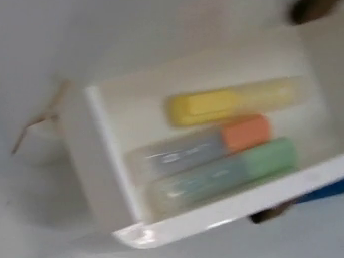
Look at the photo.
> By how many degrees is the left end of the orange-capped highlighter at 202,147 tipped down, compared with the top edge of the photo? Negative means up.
18
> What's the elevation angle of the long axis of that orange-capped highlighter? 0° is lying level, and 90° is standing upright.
2°
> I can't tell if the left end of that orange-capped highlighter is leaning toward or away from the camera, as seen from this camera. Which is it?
Toward
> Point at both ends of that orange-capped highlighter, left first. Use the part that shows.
142,166 and 270,125
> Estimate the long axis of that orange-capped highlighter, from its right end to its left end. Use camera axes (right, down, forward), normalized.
[-0.81, 0.22, -0.54]
